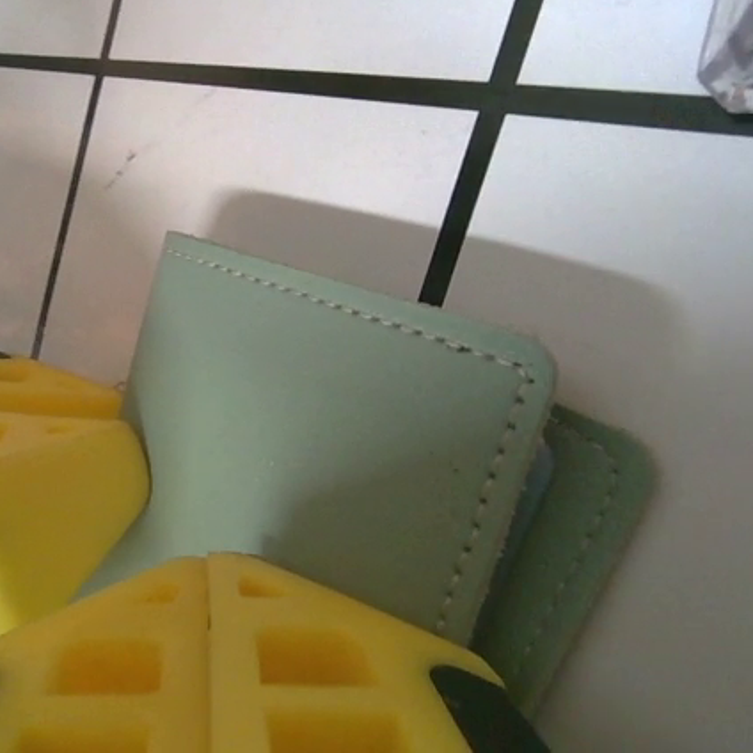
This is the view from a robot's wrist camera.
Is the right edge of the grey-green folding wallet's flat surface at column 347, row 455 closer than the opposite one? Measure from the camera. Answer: Yes
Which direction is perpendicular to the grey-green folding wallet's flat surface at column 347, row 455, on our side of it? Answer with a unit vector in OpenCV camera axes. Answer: (-0.55, -0.03, -0.83)
